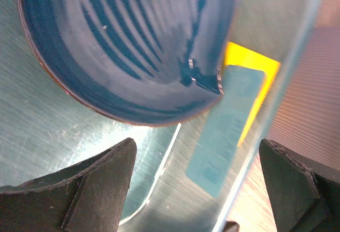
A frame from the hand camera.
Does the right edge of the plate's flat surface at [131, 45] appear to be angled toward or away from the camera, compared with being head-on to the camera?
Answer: away from the camera
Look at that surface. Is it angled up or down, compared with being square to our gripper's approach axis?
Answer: up
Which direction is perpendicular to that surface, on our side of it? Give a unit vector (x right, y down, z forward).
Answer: (0.45, 0.28, -0.85)
